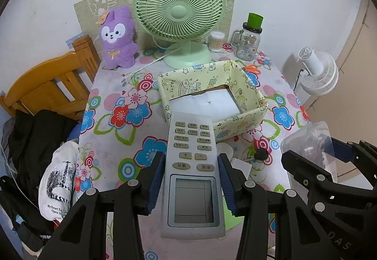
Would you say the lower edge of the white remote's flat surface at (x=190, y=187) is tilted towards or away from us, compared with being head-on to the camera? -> towards
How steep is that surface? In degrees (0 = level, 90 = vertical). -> 15°
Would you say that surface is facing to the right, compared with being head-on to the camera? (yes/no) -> yes
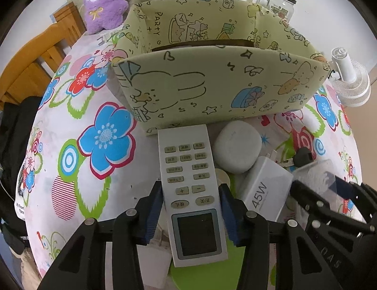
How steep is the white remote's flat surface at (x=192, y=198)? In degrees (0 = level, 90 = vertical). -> 3°
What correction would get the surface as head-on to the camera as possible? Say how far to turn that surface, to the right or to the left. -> 0°
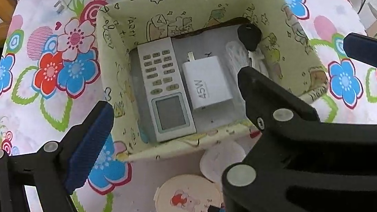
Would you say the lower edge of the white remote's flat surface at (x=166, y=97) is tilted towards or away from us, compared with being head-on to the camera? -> towards
